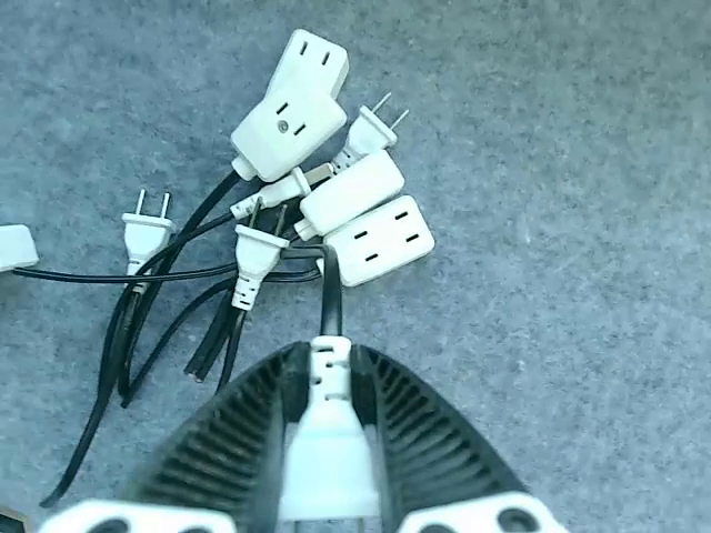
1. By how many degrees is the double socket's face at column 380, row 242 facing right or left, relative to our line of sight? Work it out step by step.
Normal (right, down, forward): x=-0.05, y=-0.02, z=-1.00
Result: 0 degrees
